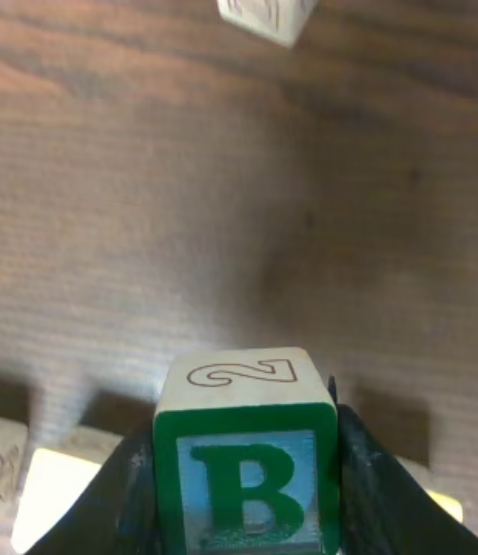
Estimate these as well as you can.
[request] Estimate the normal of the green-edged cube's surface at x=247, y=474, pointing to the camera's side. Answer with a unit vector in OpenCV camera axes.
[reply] [0.06, 0.02, -1.00]
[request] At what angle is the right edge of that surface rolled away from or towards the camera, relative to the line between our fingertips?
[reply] Away from the camera by 3 degrees
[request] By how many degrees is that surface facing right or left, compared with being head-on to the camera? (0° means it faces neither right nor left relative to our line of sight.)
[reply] Right by 5 degrees
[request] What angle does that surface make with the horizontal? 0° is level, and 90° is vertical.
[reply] 9 degrees
